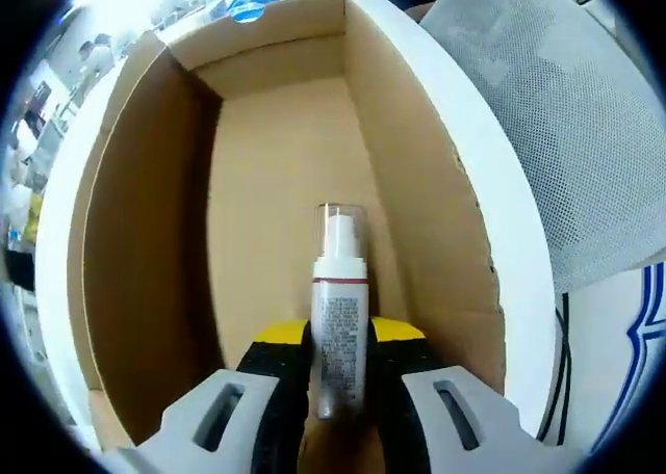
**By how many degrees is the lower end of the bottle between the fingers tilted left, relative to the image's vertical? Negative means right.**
0

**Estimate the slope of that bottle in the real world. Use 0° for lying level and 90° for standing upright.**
7°

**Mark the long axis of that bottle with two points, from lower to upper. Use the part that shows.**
x=339, y=419 and x=341, y=204

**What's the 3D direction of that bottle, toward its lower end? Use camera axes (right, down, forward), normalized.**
(-0.02, 0.95, -0.33)

